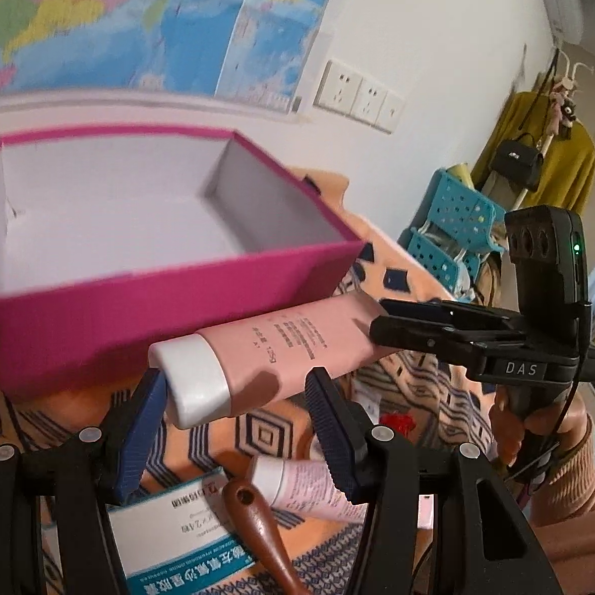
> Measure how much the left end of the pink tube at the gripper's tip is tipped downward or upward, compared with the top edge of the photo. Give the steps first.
Ends: left x=159, y=395; right x=384, y=309
Result: Down by 21°.
